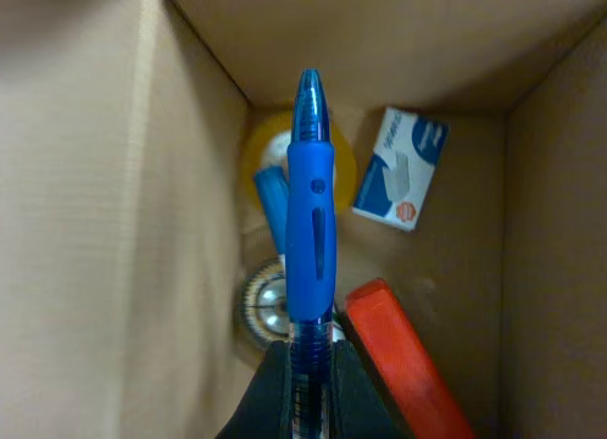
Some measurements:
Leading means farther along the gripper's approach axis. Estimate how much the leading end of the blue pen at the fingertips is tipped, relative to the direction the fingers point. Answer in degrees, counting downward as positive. -62
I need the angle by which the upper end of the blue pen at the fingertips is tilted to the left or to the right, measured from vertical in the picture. 0 deg.
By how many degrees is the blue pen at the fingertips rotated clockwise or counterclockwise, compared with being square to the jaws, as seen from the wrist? 1 deg counterclockwise.
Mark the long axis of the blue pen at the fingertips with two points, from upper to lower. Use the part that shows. 310,70 and 311,437
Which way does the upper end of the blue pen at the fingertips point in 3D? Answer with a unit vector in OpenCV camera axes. (0.00, -1.00, 0.03)
